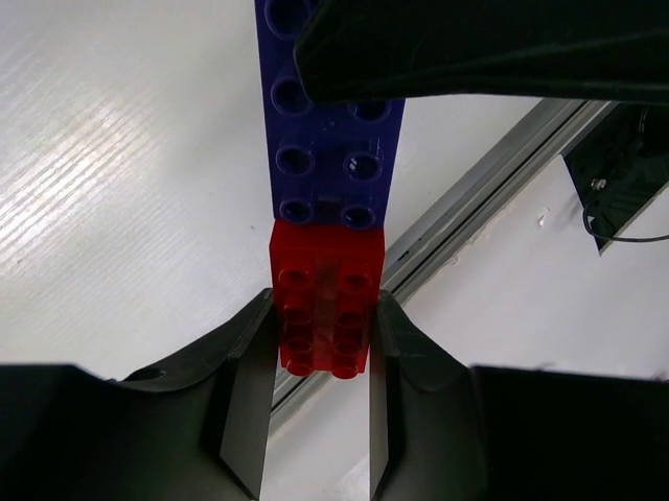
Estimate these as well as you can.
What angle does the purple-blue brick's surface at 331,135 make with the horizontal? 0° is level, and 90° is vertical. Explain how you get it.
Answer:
Normal (right, down, forward): (-0.04, 0.66, -0.75)
Up: (0.35, 0.27, -0.90)
Result: 33°.
